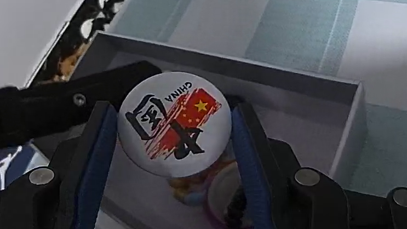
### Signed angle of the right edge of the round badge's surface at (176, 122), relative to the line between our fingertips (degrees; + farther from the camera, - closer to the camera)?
-1

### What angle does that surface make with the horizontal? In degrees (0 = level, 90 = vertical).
30 deg

